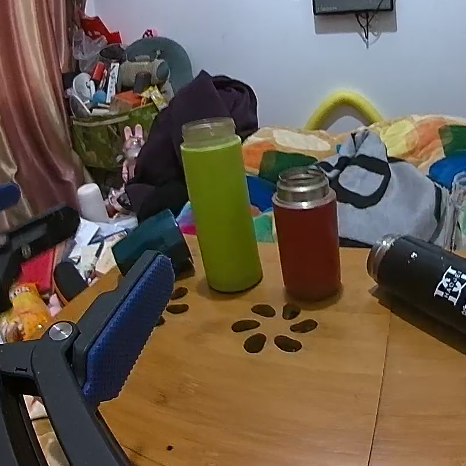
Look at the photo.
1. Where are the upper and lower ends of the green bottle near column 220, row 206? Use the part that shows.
column 208, row 119 and column 237, row 292
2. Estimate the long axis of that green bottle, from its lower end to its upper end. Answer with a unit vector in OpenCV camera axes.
(-0.14, -0.89, -0.43)
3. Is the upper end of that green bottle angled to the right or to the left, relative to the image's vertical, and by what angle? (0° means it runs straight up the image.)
Left by 9°
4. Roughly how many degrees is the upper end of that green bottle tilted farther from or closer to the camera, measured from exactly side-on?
Closer by 23°
